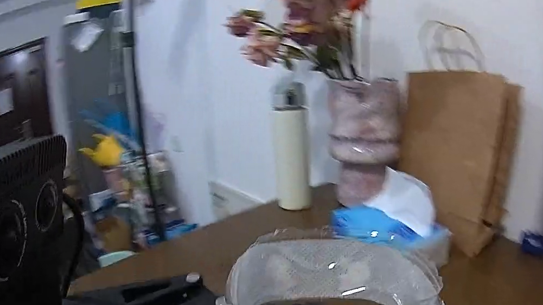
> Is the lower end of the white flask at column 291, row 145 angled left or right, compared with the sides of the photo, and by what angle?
2° right
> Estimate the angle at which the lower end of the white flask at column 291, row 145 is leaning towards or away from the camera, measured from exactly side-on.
13° away from the camera
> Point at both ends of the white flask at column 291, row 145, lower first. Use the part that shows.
column 293, row 210 and column 289, row 80
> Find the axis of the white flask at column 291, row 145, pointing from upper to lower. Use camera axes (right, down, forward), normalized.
[0.06, 0.97, 0.24]
